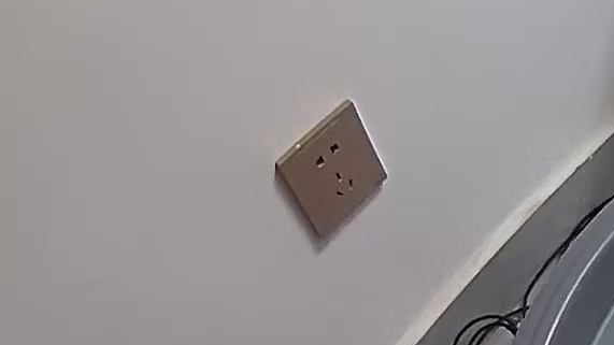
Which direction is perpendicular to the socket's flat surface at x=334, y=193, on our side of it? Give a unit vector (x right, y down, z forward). x=0.41, y=0.28, z=-0.87
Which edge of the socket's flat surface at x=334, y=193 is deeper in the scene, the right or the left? Right.
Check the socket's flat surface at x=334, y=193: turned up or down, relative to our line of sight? Down.
